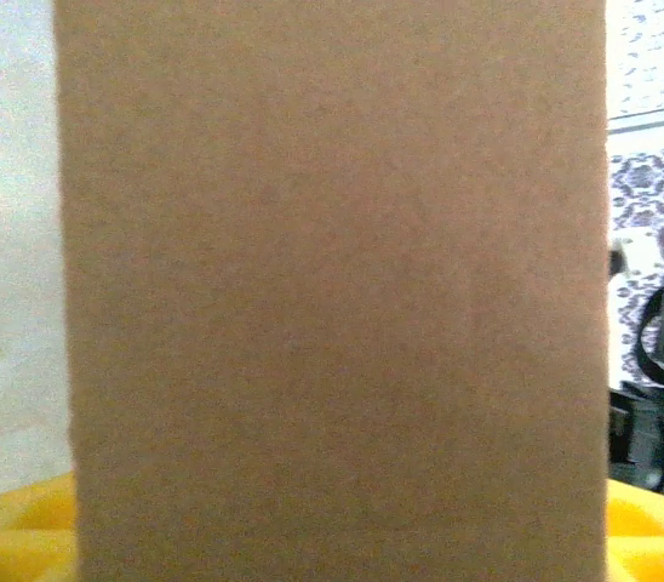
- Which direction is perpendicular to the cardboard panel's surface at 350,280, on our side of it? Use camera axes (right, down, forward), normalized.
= (0.06, 0.03, -1.00)
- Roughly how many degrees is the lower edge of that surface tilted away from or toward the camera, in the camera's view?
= away from the camera by 1°
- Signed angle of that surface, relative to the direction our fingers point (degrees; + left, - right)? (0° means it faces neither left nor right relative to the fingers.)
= -4
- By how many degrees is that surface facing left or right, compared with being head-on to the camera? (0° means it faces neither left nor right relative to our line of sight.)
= right by 6°
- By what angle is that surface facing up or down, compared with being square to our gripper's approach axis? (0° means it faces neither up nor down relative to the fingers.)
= up by 24°
